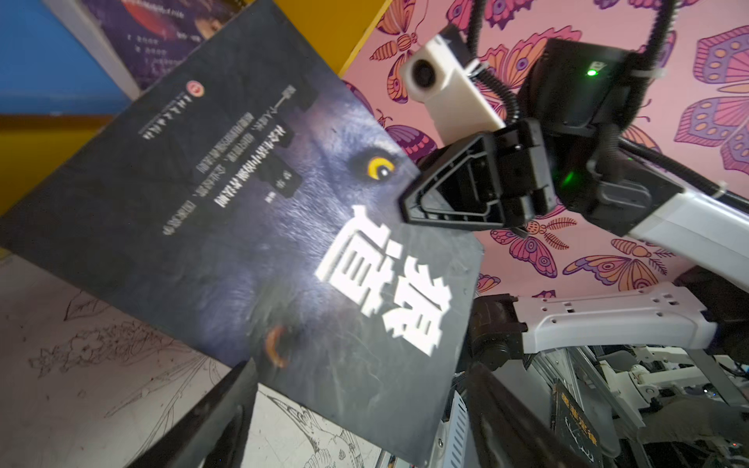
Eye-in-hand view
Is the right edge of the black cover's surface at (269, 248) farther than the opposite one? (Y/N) Y
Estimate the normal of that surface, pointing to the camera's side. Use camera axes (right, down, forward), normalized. x=0.56, y=-0.14, z=-0.82
